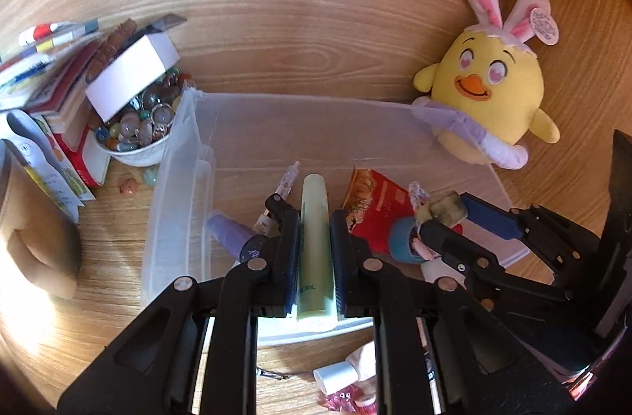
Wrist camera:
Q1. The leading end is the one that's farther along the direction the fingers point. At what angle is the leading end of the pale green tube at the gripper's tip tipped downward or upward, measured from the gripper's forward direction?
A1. Upward by 16°

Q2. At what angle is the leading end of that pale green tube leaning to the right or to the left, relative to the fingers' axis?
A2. 0°

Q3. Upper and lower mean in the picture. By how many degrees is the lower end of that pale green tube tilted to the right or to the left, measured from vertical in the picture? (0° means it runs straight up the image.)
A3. To the right by 1°

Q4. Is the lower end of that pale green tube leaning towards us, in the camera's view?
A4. Yes

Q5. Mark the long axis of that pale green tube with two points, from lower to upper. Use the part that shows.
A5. column 316, row 332 and column 314, row 174

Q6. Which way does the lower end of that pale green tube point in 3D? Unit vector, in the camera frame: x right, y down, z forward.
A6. [0.01, 0.68, -0.73]

